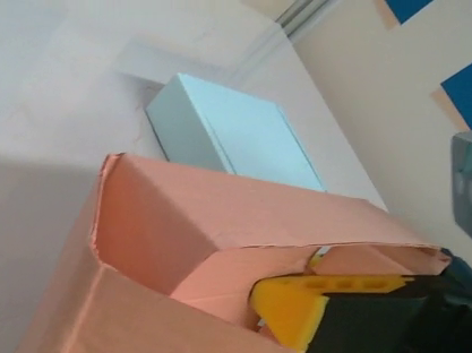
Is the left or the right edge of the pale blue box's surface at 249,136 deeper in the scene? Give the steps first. Normal (right, down, forward): x=0.72, y=-0.55, z=-0.42
Result: right
